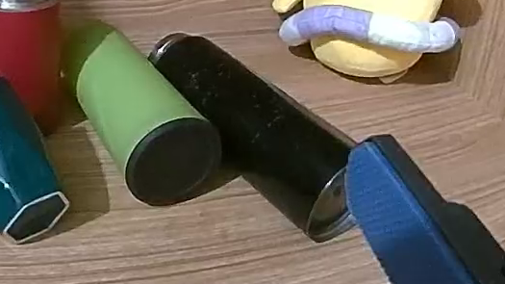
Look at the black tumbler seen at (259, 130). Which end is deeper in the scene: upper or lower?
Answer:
upper
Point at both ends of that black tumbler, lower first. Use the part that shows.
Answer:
(350, 226) and (168, 34)
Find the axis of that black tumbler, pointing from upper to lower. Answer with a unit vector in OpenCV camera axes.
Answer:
(0.55, 0.60, -0.58)
